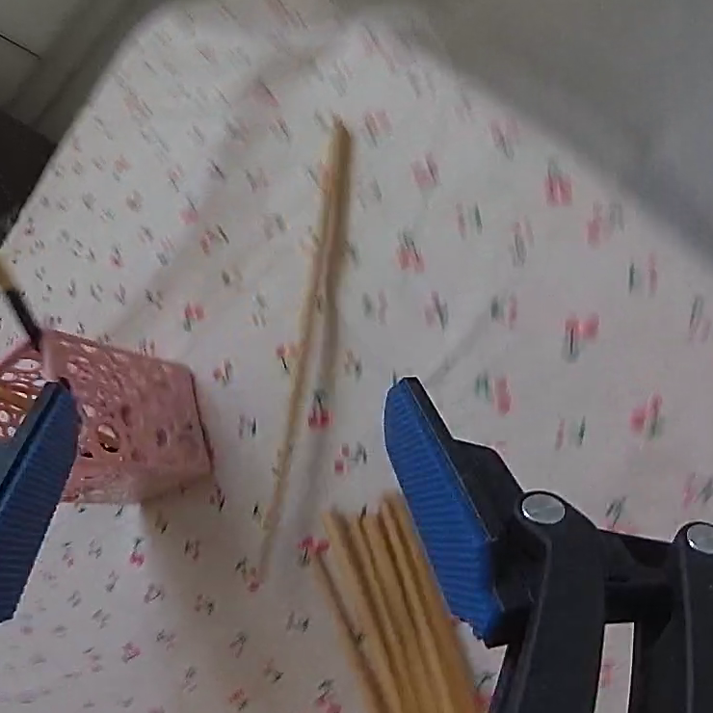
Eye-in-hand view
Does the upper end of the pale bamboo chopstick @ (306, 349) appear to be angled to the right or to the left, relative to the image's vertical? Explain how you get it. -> Ends: upper (344, 118); lower (257, 576)
Result: to the right
